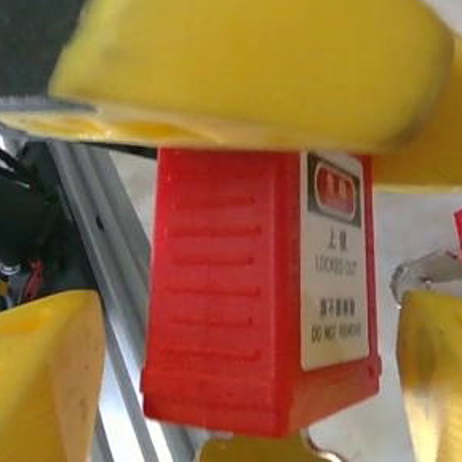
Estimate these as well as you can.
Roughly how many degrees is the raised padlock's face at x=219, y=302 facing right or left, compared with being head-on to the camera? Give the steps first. Normal (right, down, forward): x=-0.48, y=-0.07, z=-0.87
Result: 30 degrees left
